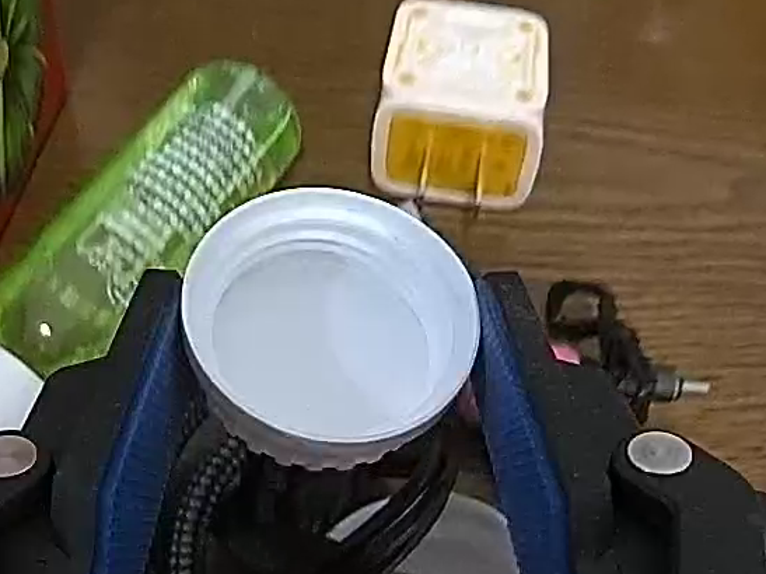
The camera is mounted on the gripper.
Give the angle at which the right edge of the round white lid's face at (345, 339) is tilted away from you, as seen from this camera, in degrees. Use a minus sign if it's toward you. 1
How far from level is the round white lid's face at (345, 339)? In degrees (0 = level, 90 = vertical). 7°
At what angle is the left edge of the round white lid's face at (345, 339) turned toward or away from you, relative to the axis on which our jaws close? 0°
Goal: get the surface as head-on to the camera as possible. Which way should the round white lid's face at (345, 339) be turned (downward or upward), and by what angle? turn it 26° down
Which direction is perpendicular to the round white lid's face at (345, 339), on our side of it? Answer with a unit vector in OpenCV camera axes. (0.06, -0.49, -0.87)
